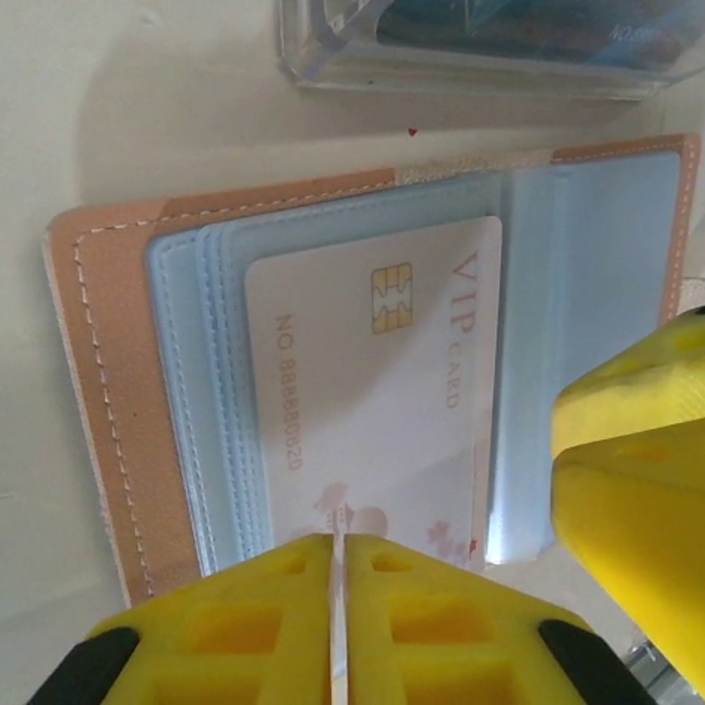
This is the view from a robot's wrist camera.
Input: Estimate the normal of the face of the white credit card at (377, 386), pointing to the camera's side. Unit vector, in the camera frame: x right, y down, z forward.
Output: [0.53, 0.30, -0.79]
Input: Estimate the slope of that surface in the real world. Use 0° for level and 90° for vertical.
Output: 4 degrees
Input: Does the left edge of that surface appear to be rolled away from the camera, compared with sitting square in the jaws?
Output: no
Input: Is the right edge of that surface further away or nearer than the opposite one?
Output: further away
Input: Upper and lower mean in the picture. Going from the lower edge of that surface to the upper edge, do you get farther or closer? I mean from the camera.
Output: closer
